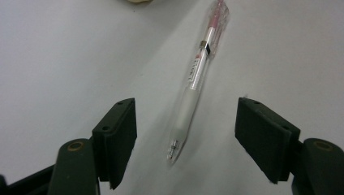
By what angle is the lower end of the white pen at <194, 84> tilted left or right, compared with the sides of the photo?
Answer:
19° left
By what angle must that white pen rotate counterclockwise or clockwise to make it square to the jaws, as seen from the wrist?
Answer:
turn it 22° counterclockwise
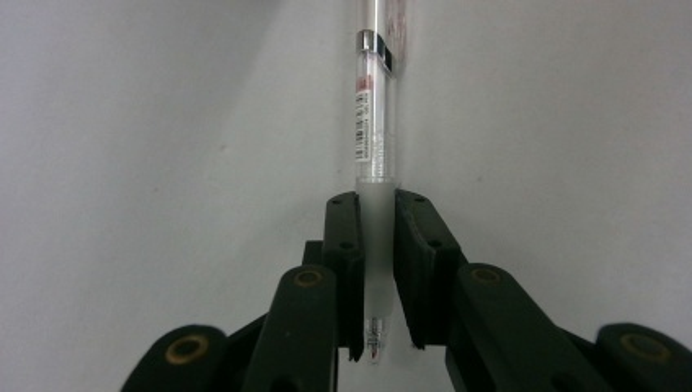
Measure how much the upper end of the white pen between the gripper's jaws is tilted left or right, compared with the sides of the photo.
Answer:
1° left
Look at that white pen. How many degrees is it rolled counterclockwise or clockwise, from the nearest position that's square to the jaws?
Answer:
1° counterclockwise
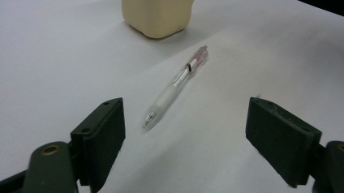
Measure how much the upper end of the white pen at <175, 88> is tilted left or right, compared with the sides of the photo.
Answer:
38° right
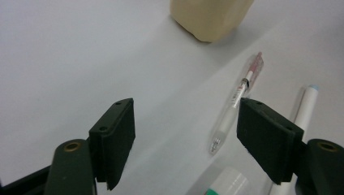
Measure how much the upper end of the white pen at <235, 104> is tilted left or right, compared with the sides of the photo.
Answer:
29° right
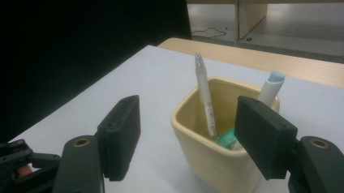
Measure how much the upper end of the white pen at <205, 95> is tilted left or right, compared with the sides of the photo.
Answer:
11° left
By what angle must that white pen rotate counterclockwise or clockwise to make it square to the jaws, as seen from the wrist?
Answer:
turn it 13° clockwise
